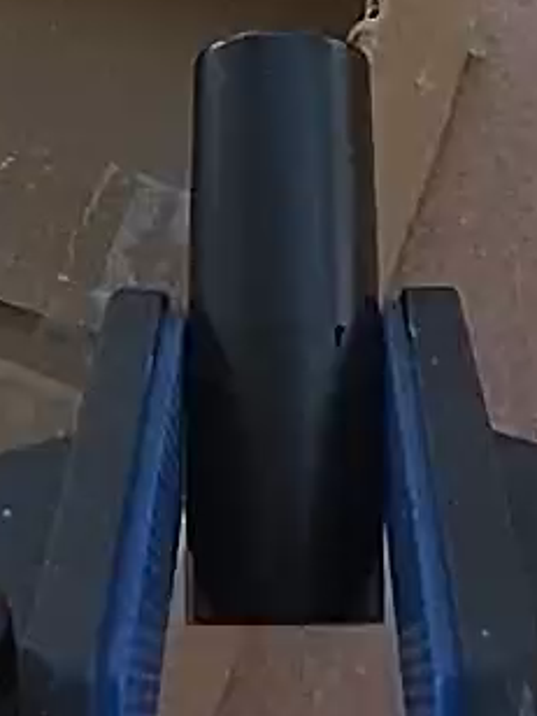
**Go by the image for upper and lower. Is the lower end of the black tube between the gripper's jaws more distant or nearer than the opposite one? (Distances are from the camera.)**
nearer

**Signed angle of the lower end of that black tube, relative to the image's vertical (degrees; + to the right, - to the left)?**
2

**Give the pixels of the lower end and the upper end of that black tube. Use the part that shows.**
(291, 626) and (274, 31)

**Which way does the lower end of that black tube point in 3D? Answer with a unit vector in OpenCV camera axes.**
x=0.02, y=0.98, z=-0.22

